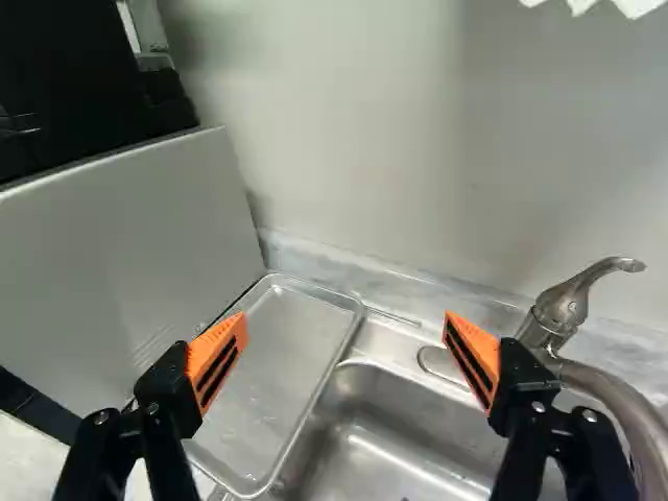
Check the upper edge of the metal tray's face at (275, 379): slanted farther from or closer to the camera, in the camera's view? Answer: farther from the camera
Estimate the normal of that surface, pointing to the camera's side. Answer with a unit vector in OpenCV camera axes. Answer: (-0.04, -0.81, -0.58)
